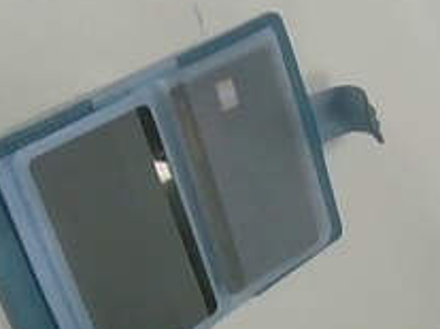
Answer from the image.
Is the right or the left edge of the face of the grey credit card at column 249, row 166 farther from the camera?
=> right
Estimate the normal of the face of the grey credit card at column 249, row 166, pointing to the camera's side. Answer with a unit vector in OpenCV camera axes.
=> x=0.67, y=-0.03, z=-0.74
